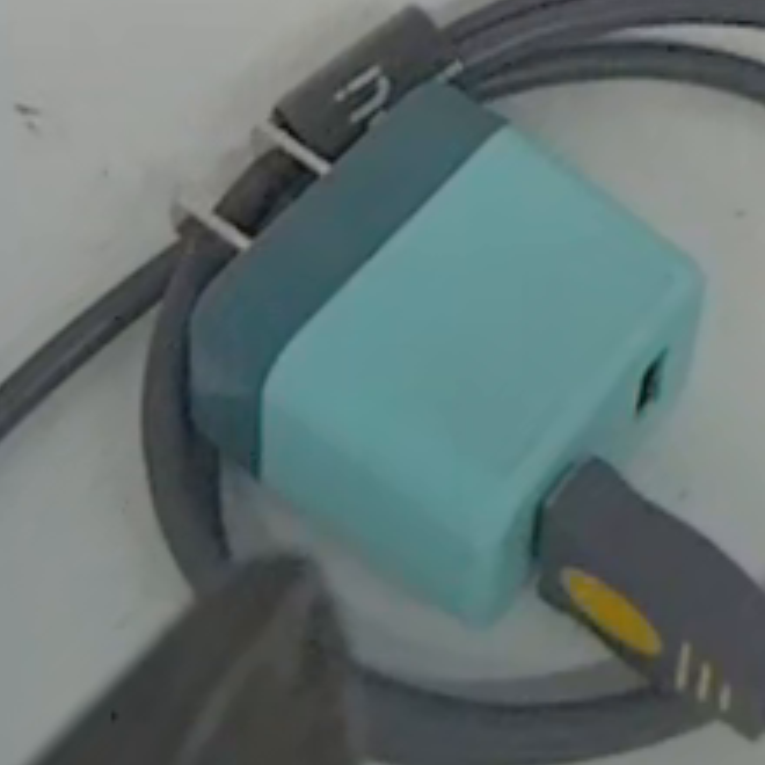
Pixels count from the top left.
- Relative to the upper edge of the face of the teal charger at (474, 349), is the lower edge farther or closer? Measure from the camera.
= closer
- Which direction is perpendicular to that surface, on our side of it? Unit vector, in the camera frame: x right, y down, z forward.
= (-0.04, -0.33, -0.94)
